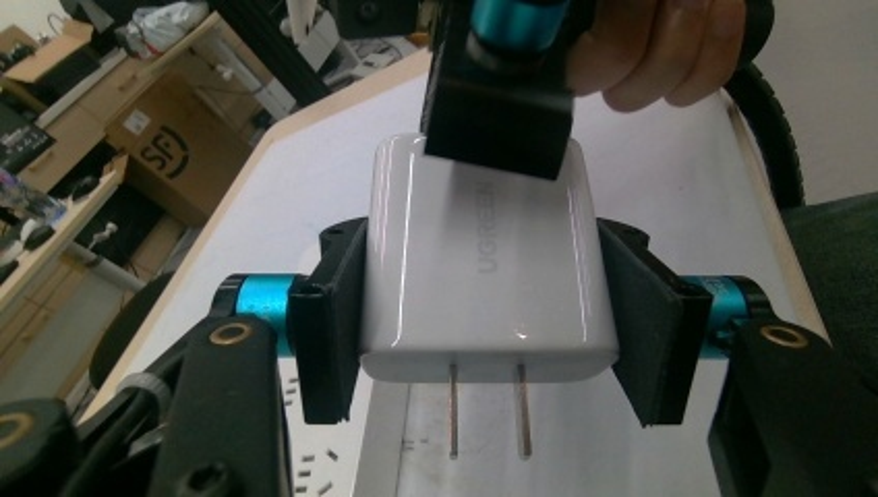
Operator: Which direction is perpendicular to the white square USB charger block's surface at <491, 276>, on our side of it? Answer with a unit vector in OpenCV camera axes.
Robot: x=0.07, y=-0.48, z=-0.87
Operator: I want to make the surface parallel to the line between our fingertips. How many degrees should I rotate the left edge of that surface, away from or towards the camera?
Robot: turn it 4 degrees away from the camera
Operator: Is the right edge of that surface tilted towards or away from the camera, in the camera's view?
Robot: away from the camera
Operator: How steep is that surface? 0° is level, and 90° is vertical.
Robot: 37 degrees
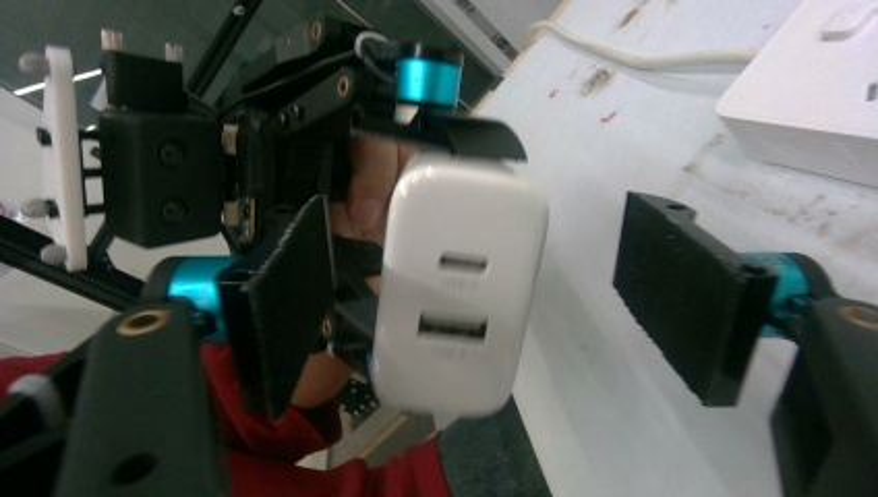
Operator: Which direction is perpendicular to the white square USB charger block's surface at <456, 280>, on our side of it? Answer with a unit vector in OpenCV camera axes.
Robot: x=-0.01, y=0.26, z=-0.97
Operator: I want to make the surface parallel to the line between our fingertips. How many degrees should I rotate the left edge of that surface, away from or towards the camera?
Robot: turn it 1 degree towards the camera
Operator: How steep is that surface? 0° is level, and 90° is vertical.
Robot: 74 degrees
